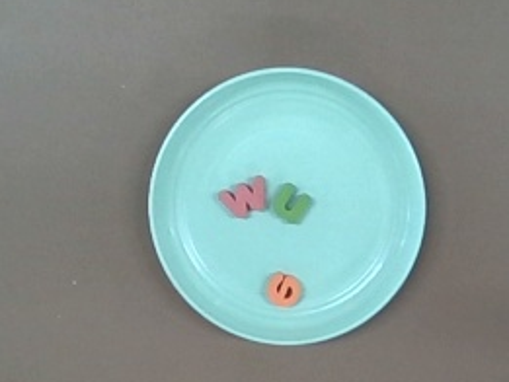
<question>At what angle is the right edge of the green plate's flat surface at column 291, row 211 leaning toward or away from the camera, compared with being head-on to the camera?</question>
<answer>4 degrees toward.</answer>
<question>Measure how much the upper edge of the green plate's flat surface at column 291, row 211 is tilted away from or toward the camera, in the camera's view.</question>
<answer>7 degrees toward.</answer>
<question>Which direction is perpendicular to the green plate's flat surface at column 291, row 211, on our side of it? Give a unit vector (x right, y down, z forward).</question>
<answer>(-0.11, 0.09, -0.99)</answer>
